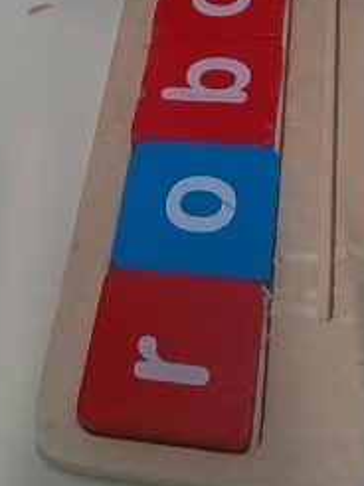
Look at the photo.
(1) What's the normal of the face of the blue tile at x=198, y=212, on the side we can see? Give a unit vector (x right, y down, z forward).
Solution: (-0.10, -0.51, -0.86)
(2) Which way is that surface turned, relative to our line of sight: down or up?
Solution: Up.
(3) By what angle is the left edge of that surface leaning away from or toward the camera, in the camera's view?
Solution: Away by 6°.
